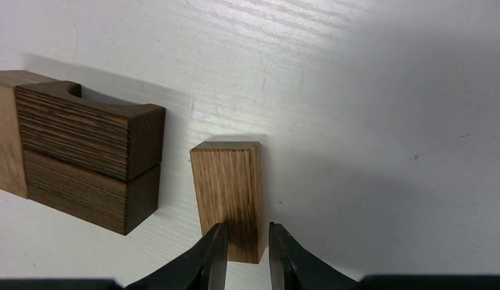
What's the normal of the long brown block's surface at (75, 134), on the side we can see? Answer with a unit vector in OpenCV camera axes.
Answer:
[-0.27, 0.25, -0.93]
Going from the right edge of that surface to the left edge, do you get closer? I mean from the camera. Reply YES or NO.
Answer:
NO
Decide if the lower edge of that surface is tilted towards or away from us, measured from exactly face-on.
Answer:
Away from us
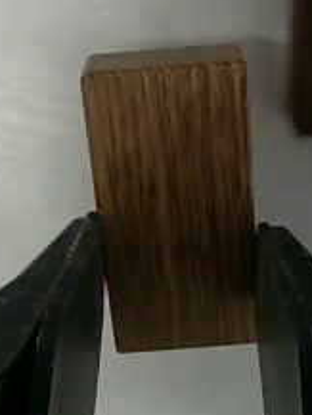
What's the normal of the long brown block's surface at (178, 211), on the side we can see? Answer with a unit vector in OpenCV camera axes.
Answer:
[-0.10, 0.40, -0.91]
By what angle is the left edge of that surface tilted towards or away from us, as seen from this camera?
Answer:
Away from us by 5°
